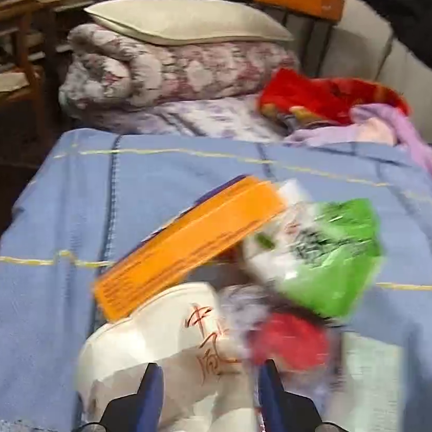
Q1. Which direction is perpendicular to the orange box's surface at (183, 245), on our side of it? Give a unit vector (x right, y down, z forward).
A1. x=-0.15, y=-0.63, z=-0.76

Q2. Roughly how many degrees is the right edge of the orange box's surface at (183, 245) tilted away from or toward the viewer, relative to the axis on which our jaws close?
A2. 10 degrees toward the viewer

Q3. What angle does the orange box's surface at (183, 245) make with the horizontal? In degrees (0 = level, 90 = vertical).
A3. 18 degrees

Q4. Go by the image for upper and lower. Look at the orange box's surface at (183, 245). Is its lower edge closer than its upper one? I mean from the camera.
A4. yes

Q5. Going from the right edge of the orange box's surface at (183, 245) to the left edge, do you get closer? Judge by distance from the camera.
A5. no

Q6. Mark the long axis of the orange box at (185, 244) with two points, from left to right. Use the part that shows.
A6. (97, 306) and (275, 184)

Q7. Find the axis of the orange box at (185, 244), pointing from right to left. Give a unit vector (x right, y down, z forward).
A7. x=-0.80, y=0.53, z=-0.29

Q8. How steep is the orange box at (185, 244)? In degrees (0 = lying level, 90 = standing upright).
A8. 17 degrees

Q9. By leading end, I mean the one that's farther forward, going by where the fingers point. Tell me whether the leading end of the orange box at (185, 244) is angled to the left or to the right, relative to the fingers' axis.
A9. to the right

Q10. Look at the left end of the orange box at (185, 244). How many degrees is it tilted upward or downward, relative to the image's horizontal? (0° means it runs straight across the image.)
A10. 35 degrees downward

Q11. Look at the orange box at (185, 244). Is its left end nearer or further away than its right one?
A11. nearer

